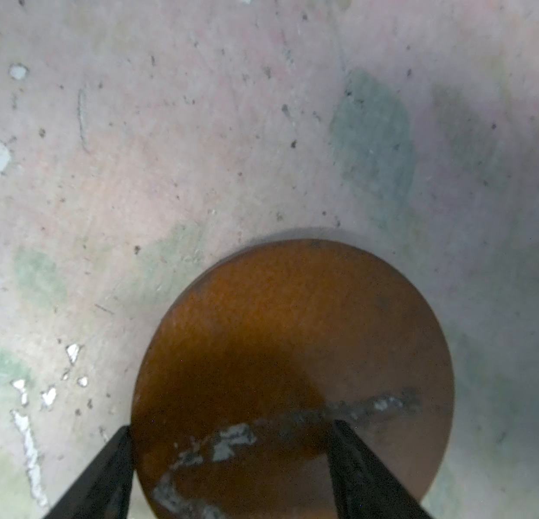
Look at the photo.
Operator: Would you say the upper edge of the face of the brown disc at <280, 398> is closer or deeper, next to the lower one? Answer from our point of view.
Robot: Closer
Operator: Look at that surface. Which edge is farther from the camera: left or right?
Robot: Right
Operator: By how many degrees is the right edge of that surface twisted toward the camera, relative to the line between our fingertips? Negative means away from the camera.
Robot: -8
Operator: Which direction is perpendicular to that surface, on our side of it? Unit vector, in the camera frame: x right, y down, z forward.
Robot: x=0.28, y=0.08, z=-0.96
